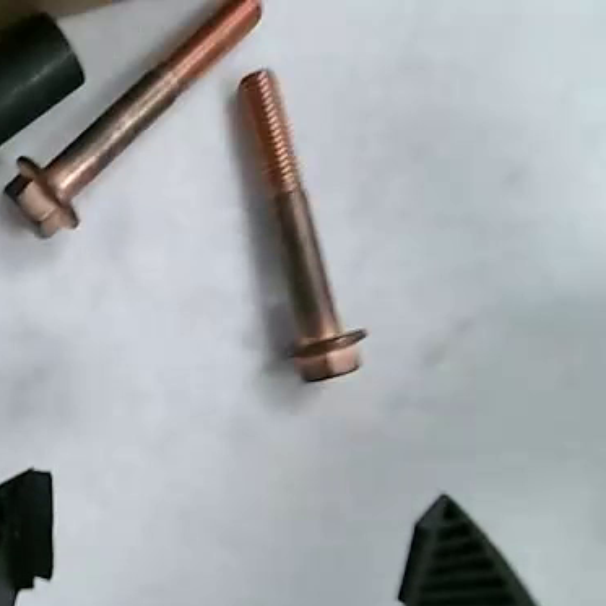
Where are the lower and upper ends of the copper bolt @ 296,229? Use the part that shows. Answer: 332,377 and 258,71
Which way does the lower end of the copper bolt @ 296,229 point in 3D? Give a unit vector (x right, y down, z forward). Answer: (0.24, 0.97, -0.03)
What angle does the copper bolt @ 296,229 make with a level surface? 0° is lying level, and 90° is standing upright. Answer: 3°
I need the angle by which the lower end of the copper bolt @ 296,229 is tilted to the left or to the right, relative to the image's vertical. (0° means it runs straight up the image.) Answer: To the right by 14°
